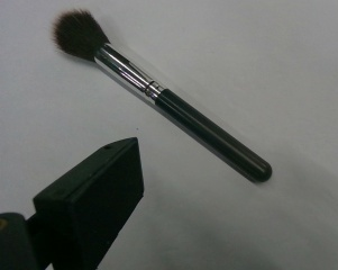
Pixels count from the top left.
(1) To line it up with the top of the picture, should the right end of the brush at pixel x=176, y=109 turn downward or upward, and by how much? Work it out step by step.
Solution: Ends: right x=268, y=178; left x=56, y=19
Result: turn it 37° up
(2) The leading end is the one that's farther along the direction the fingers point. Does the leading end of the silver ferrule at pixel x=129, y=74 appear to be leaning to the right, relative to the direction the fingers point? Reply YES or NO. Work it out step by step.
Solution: Ends: left x=97, y=50; right x=158, y=96
Axis, right to left (right, down, forward): (-0.75, -0.59, 0.31)
Fingers: (0.25, -0.31, 0.92)
Result: NO
